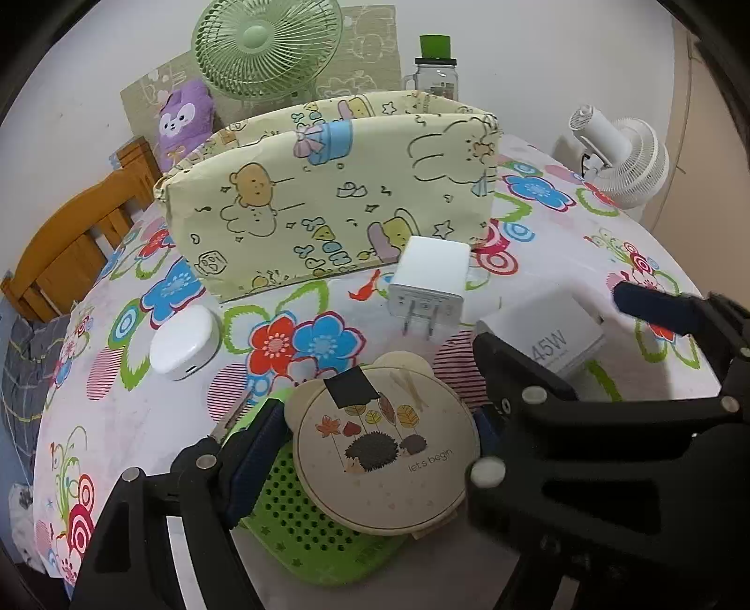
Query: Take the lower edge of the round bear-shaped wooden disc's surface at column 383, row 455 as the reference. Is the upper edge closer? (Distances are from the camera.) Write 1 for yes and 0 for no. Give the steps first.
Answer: Normal (right, down, forward): (0.02, -0.73, -0.68)
Result: 0
